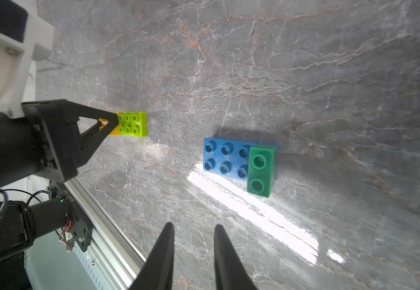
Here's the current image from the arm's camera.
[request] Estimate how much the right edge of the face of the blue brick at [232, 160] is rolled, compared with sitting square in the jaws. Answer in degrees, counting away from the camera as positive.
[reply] -32
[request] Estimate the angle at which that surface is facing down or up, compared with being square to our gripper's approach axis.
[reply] up by 23 degrees
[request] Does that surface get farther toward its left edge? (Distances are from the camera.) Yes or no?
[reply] yes
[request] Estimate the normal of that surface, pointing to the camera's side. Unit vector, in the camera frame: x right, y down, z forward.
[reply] [-0.44, 0.07, -0.90]
